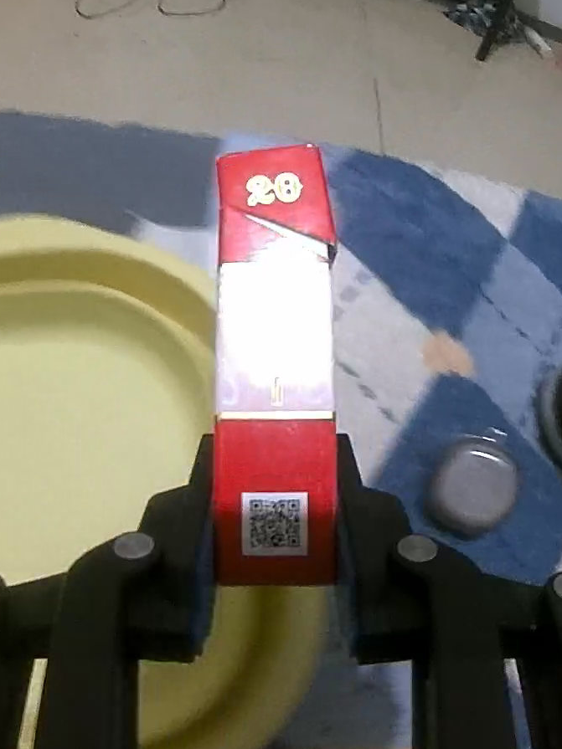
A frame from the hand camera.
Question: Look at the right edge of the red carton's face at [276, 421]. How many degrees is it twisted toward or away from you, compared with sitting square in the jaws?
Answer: 1 degree toward

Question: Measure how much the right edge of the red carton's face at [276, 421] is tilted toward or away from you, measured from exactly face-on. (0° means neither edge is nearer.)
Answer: 0 degrees

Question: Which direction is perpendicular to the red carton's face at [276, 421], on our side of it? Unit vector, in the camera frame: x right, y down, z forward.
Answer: x=0.01, y=-0.13, z=-0.99

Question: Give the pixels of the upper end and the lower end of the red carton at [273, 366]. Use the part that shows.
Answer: [271, 145] and [275, 587]

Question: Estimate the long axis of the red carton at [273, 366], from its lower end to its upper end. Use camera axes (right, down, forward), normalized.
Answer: x=-0.01, y=-0.99, z=0.12

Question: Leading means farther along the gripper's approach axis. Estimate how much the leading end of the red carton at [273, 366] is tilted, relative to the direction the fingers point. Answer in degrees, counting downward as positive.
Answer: -62

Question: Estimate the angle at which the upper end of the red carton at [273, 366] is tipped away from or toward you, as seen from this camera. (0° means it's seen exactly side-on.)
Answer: 10 degrees away

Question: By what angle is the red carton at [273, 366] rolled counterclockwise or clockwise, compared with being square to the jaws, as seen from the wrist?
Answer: 1 degree CCW

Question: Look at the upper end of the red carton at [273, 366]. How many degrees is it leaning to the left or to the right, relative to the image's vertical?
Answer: 1 degree left

